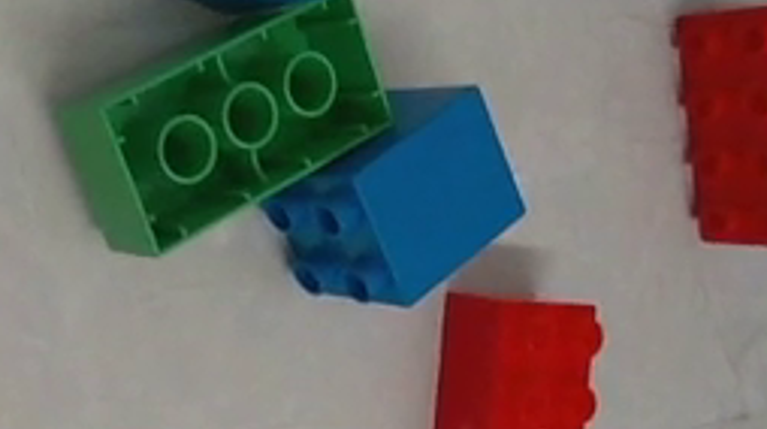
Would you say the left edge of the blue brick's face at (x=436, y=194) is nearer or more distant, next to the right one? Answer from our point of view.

Nearer.

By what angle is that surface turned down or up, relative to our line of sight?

2 degrees down.

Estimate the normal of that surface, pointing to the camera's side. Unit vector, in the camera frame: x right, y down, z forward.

x=0.65, y=0.04, z=-0.76

